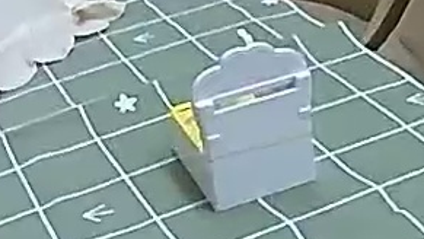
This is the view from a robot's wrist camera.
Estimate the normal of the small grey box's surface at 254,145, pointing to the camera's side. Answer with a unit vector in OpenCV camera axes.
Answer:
x=0.34, y=0.42, z=-0.84
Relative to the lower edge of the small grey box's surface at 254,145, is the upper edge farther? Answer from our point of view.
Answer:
nope
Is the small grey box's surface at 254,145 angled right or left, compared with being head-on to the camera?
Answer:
right
